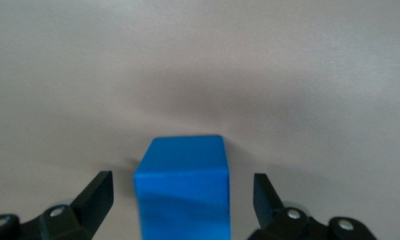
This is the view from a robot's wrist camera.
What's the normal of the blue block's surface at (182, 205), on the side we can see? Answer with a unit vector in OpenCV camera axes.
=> (0.03, 0.29, -0.96)
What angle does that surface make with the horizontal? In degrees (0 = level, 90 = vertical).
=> 3 degrees
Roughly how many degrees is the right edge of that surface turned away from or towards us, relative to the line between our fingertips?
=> 1 degree away
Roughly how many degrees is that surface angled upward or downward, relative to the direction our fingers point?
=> 4 degrees down
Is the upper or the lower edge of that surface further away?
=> lower
